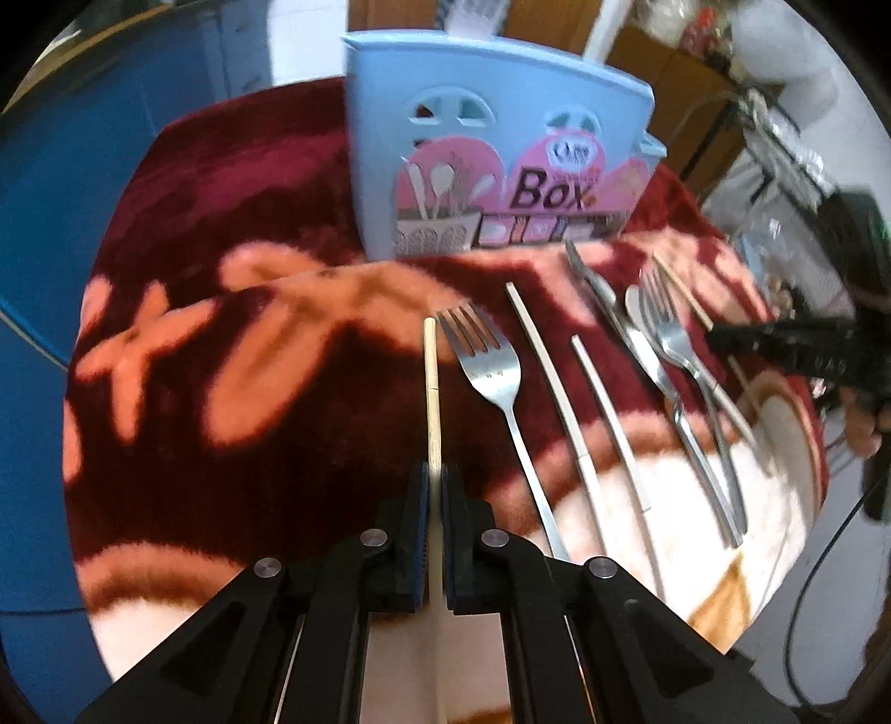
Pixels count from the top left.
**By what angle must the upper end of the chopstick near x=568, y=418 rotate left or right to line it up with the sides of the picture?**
Turn it 21° right.

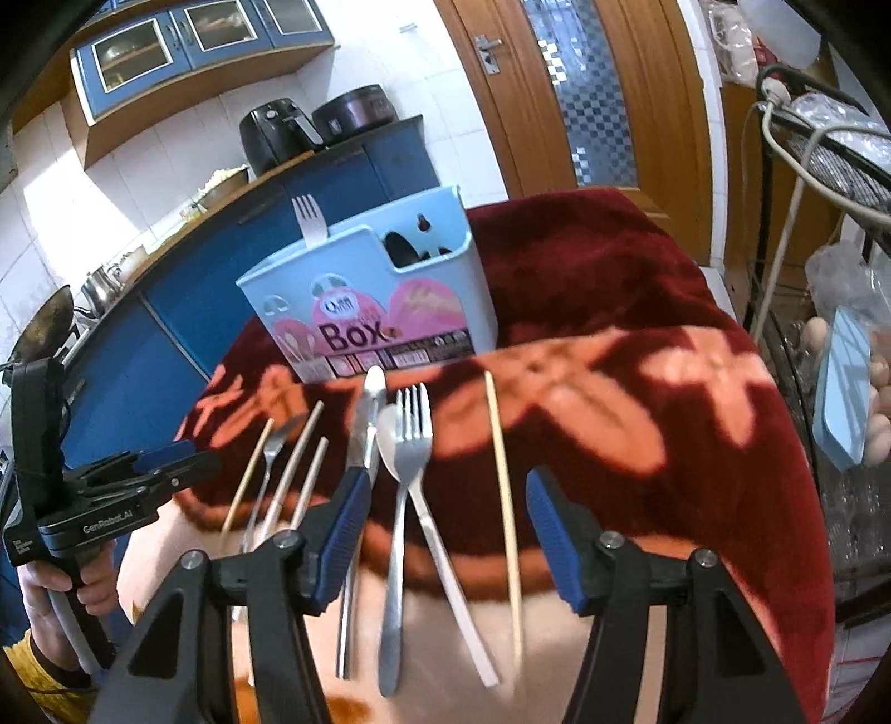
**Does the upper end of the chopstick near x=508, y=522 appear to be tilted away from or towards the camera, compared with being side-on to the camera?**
Away.

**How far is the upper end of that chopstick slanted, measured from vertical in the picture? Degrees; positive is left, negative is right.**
6

